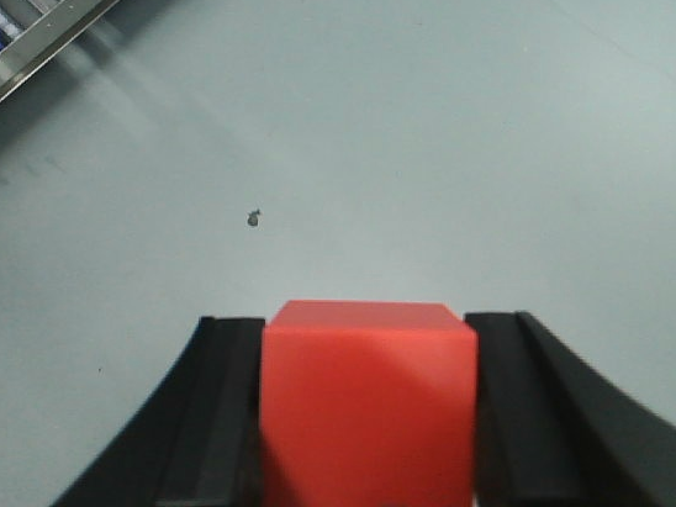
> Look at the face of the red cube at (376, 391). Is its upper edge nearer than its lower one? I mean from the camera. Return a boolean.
True
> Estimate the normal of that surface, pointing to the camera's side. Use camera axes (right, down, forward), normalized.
[-0.01, 0.10, -1.00]
